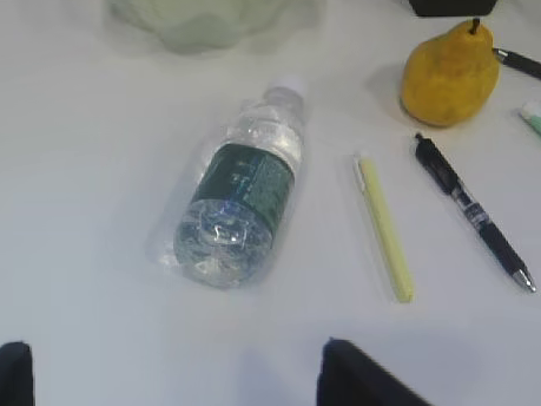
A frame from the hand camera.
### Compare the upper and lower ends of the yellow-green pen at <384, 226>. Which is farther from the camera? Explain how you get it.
Ends: lower <409, 301>; upper <360, 153>
Axis, upper to lower (right, down, forward): x=0.16, y=0.81, z=-0.56
Result: the upper end

